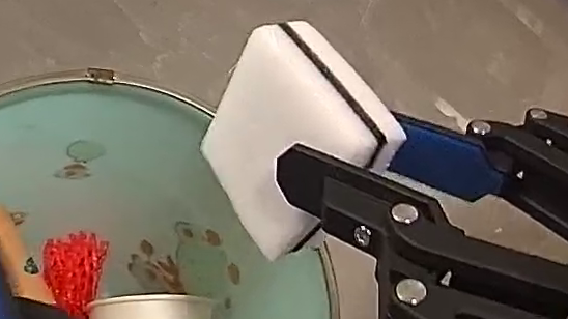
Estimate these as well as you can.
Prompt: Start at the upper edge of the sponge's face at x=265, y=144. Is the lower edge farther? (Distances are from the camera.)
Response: yes

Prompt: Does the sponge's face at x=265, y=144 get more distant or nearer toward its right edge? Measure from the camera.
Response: nearer

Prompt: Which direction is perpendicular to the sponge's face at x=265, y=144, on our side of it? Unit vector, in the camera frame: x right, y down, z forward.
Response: x=-0.69, y=0.27, z=-0.67

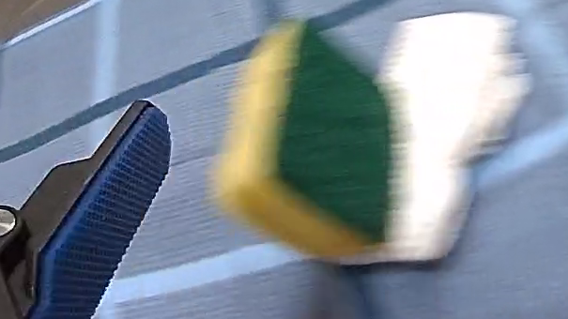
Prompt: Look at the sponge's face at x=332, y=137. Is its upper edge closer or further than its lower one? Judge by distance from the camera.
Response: further

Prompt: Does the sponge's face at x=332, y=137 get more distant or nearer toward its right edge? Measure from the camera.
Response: more distant

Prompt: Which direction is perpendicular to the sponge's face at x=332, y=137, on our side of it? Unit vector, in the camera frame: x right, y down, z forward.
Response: x=0.64, y=-0.35, z=-0.68

